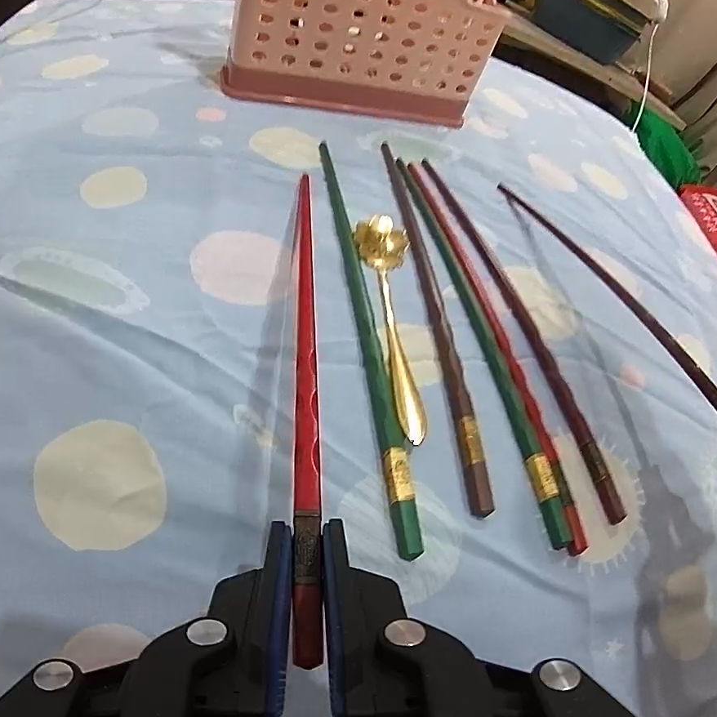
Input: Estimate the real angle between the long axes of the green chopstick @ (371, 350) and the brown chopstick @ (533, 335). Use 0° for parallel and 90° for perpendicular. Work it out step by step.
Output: Ends: upper (321, 143); lower (411, 559)
Axis, lower to upper (right, down, forward): x=-0.16, y=-0.82, z=0.55
Other ends: upper (423, 160); lower (620, 522)
Other axis, lower to upper: x=-0.31, y=-0.82, z=0.48
Result: 9 deg.
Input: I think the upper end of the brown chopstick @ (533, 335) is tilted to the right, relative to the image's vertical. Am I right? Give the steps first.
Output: Ends: upper (423, 160); lower (620, 522)
Result: No.
